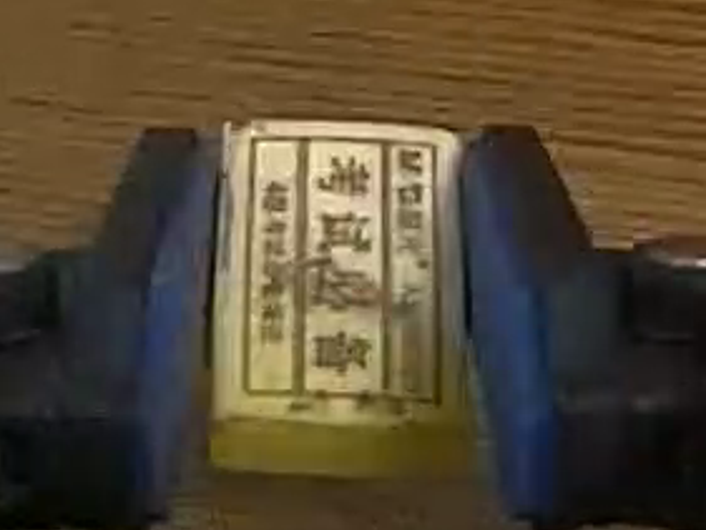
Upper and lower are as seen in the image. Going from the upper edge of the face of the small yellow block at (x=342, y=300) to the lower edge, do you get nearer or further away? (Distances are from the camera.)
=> Nearer
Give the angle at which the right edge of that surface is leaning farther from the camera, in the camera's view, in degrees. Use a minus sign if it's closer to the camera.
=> -2
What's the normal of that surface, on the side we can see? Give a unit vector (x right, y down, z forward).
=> x=-0.02, y=-0.43, z=-0.90
